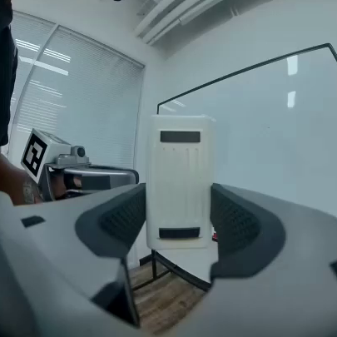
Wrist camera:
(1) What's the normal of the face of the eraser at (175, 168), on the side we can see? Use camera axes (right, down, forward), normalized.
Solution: [-0.06, 0.15, -0.99]
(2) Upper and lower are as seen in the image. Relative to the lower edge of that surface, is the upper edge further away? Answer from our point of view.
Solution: nope
